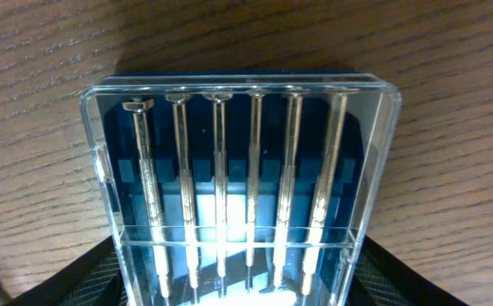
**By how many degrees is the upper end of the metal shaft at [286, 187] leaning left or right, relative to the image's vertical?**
right by 6°

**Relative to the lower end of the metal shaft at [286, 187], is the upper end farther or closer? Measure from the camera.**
closer

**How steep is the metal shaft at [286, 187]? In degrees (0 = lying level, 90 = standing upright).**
5°

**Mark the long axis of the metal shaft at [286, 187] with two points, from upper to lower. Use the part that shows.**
[296, 94] and [275, 286]

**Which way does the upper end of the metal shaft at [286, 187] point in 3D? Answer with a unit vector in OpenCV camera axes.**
x=0.04, y=-0.93, z=-0.36

